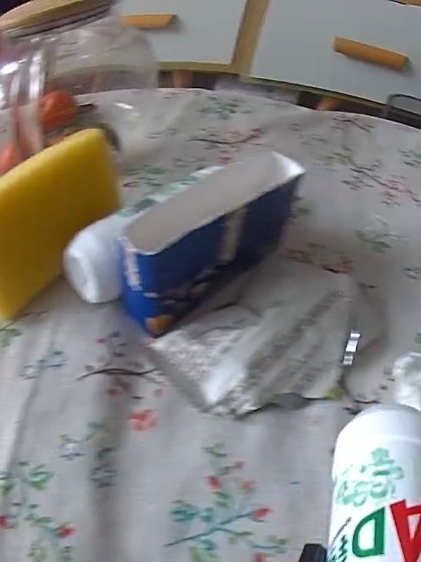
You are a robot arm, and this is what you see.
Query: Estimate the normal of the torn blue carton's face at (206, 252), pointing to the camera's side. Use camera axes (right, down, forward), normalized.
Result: [0.69, 0.57, -0.45]
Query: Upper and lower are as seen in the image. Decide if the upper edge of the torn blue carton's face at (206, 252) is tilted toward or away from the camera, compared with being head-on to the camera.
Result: toward the camera
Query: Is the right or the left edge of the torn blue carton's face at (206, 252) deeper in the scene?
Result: the right edge
